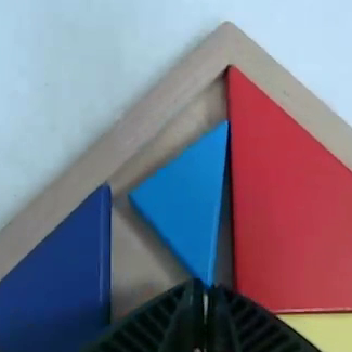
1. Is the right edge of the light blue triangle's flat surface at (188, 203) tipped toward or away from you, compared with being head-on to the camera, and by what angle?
Toward by 3°
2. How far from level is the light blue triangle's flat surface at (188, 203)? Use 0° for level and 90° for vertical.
2°
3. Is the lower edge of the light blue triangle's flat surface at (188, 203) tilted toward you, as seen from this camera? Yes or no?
Yes
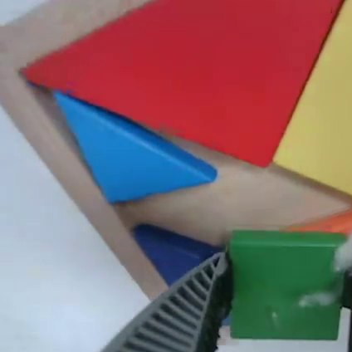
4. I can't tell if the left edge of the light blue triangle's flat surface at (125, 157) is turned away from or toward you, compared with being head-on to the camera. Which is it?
Away
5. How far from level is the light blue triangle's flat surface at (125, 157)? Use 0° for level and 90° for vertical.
1°
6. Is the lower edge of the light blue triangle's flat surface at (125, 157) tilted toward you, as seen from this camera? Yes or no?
No
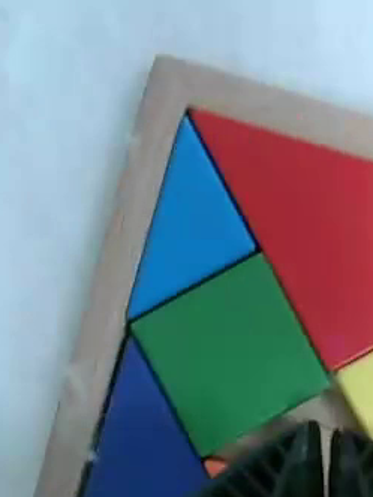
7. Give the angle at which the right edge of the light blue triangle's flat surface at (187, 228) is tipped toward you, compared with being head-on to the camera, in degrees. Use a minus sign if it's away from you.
16
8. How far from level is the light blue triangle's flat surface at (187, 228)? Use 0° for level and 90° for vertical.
2°
